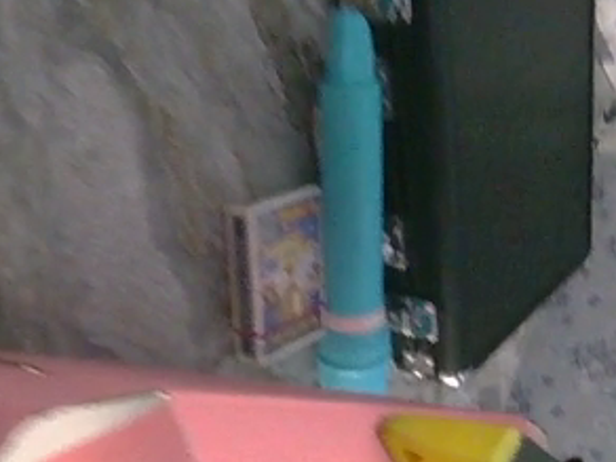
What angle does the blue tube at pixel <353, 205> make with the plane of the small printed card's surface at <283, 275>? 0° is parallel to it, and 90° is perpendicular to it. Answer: 2 deg
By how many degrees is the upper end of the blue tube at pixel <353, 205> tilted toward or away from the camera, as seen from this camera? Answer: toward the camera by 19 deg
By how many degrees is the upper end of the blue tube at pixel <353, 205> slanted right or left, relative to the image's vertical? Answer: left by 2 deg
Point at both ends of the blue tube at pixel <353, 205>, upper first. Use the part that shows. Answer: <347, 8> and <358, 393>
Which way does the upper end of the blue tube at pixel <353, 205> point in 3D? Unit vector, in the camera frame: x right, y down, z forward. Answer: [-0.05, -0.94, -0.34]
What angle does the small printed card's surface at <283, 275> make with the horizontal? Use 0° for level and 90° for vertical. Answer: 0 deg
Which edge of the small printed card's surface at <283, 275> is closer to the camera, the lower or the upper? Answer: the upper edge
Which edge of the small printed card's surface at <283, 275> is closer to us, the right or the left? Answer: the left edge
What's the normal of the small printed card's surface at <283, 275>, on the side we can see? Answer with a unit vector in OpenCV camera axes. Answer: [0.78, 0.13, -0.61]
